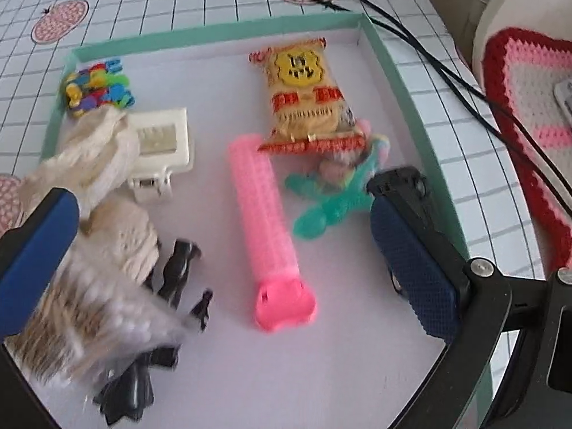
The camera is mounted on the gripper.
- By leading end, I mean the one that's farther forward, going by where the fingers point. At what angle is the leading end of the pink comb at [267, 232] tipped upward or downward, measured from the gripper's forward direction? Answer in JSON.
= {"direction": "up", "degrees": 32}
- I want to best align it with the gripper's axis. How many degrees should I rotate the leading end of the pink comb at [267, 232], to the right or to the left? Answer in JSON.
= {"turn": "right", "degrees": 12}
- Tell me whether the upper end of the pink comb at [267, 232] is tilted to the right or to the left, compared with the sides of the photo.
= Left.
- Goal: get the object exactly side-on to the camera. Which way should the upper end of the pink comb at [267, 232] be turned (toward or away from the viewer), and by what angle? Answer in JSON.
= {"turn": "toward", "degrees": 20}
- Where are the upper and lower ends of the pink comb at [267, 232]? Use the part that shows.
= [241, 136] and [291, 327]
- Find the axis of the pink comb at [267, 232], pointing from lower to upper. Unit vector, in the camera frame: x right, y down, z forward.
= (-0.27, -0.90, 0.34)
